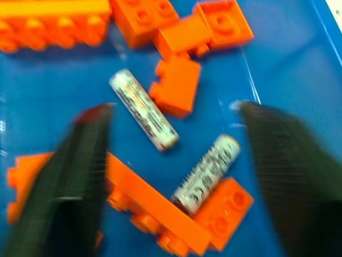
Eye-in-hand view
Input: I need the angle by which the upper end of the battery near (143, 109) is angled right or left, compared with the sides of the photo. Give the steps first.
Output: Ends: upper (115, 73); lower (171, 146)
Result: 38° left
